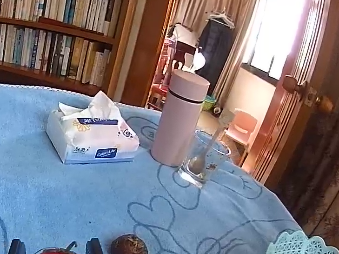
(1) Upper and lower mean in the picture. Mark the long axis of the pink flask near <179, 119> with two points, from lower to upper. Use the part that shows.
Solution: <165, 165> and <191, 72>
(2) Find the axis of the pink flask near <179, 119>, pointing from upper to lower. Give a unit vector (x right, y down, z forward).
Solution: (-0.26, 0.88, 0.39)
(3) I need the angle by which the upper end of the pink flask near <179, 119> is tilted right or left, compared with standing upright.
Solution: 7° left
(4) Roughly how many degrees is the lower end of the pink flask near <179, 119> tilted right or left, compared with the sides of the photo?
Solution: 16° left
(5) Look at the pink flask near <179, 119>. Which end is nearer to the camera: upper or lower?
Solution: upper
